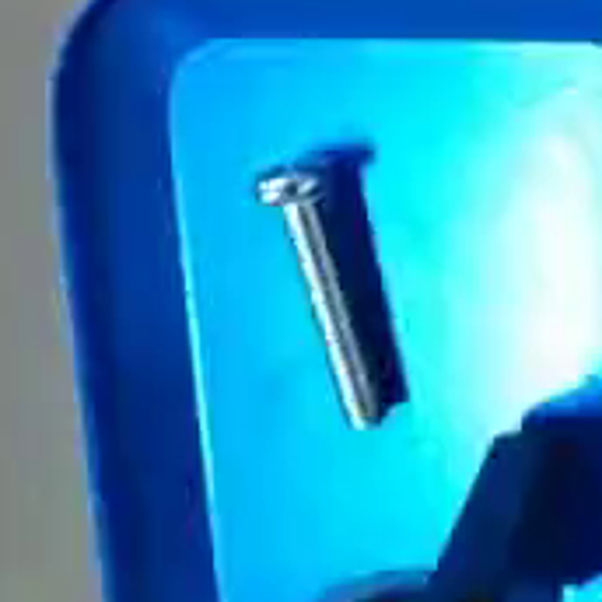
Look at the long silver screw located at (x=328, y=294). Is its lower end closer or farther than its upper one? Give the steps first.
Ends: lower (x=365, y=426); upper (x=291, y=165)
Axis, upper to lower (right, down, forward): (0.28, 0.93, 0.25)
Result: Farther.

